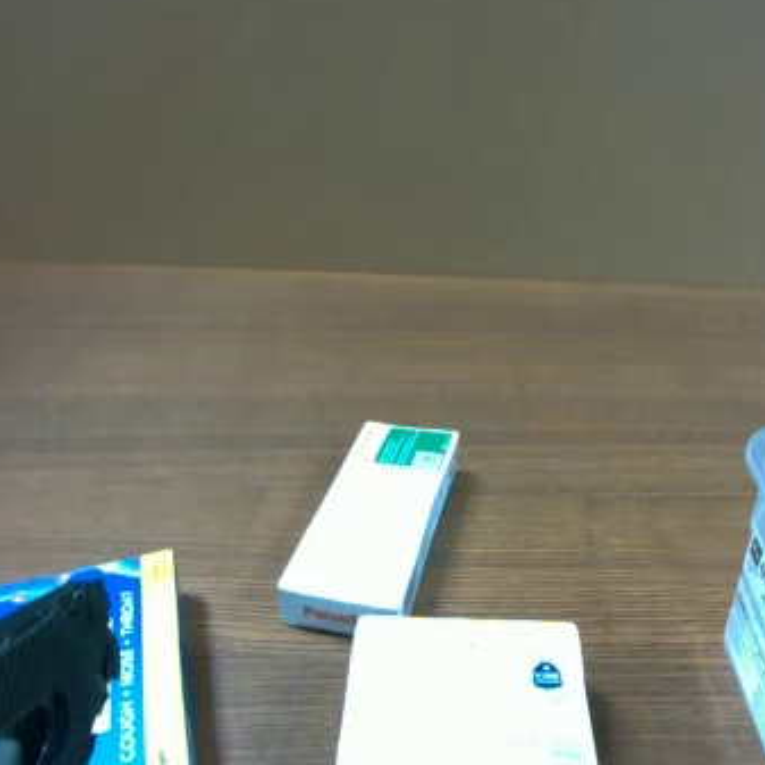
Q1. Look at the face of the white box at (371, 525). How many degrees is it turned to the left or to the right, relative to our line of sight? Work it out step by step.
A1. Normal (right, down, forward): x=-0.03, y=-0.85, z=-0.53
Result: to the left by 4 deg

